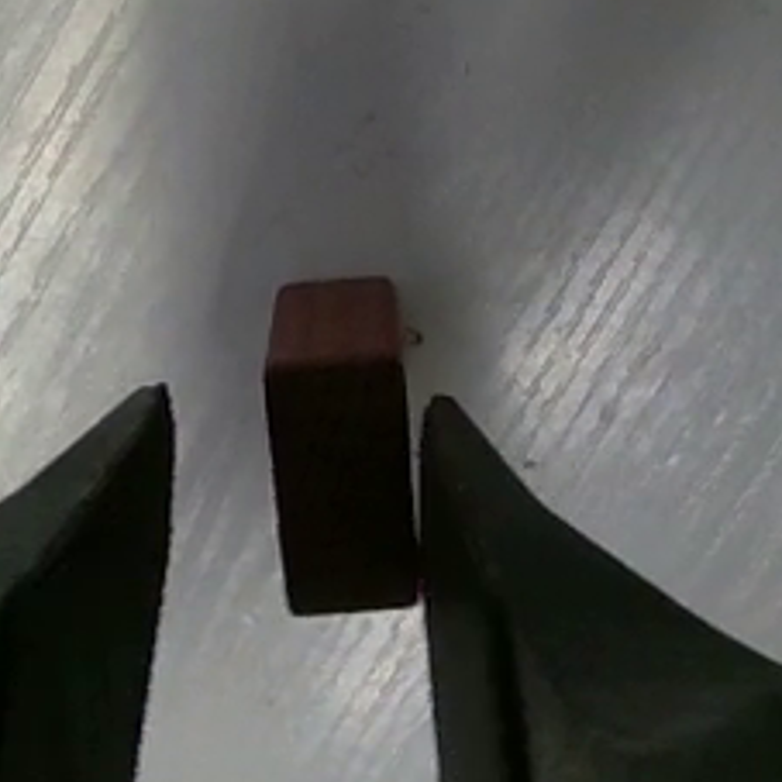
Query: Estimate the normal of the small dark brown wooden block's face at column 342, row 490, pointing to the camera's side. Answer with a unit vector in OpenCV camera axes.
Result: x=-0.02, y=0.37, z=-0.93
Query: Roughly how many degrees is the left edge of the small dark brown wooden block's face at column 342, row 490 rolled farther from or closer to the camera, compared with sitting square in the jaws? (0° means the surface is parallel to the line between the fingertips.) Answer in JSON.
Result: {"direction": "farther", "degrees": 3}
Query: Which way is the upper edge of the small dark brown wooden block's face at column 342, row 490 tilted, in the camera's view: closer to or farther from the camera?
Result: closer
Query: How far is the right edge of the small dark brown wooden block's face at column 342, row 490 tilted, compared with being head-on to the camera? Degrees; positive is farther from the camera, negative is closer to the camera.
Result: -4
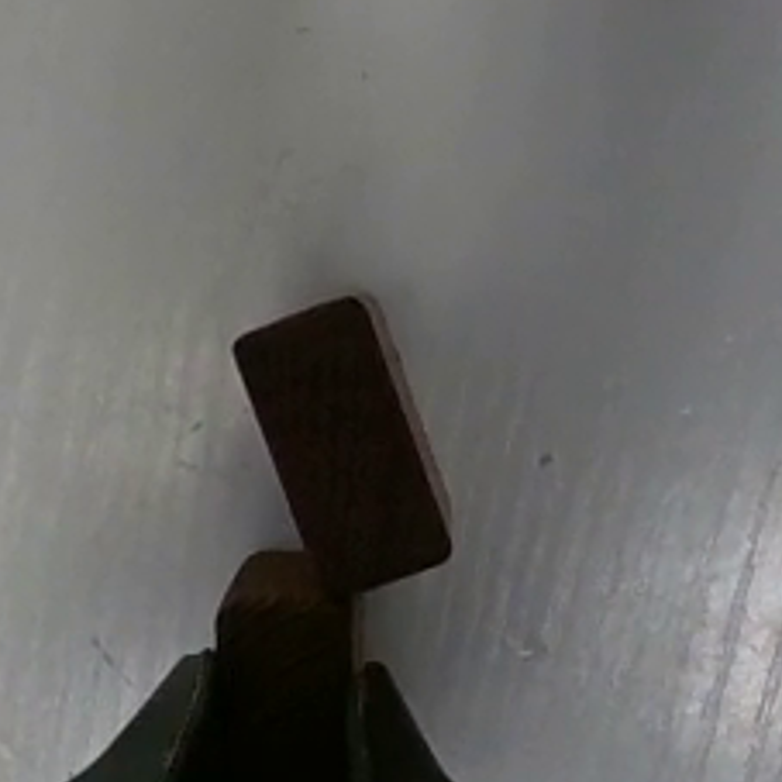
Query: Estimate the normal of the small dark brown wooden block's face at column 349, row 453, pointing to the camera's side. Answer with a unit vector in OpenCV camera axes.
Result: x=-0.05, y=0.08, z=-1.00
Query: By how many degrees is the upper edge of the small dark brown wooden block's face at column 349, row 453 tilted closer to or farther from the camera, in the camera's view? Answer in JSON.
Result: {"direction": "closer", "degrees": 7}
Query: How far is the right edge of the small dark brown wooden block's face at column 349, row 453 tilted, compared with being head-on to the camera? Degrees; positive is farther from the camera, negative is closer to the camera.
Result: -5
